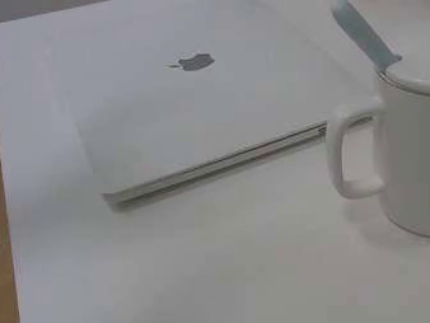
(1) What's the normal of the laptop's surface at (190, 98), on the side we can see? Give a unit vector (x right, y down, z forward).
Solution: x=-0.26, y=-0.81, z=-0.53
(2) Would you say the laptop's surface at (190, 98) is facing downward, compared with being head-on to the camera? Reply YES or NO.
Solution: NO
